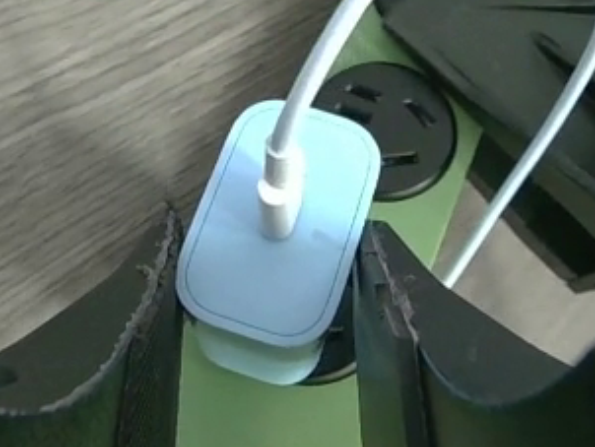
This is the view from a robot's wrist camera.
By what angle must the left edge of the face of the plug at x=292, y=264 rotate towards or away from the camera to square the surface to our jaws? Turn it away from the camera by 1°
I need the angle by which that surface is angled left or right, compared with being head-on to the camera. Right by 1°
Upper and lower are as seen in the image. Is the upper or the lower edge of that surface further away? The upper edge
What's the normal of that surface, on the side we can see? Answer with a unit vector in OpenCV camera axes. x=0.03, y=-0.32, z=-0.95
